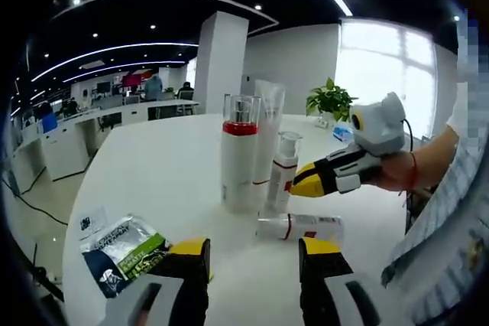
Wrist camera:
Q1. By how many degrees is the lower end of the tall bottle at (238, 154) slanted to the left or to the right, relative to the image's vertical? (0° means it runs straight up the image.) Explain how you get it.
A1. Ends: lower (234, 212); upper (242, 96)
Result: 4 deg to the left

